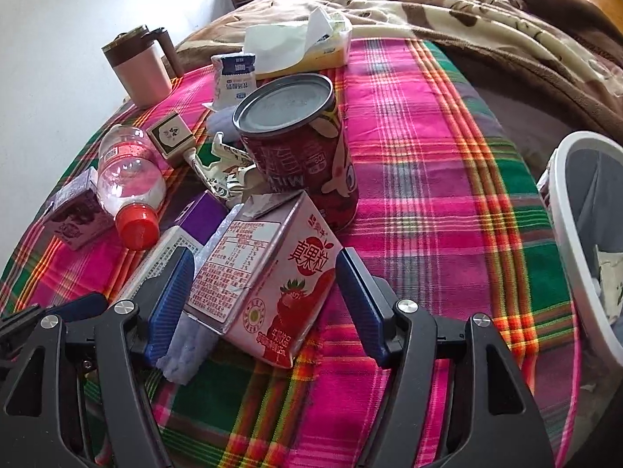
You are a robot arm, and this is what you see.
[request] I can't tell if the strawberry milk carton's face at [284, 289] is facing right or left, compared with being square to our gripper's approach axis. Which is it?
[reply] Right.
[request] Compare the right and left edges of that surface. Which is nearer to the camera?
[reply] The left edge.
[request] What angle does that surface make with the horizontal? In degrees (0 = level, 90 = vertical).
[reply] 66°.
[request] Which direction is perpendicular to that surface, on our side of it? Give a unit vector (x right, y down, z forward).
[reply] x=0.74, y=0.05, z=-0.67
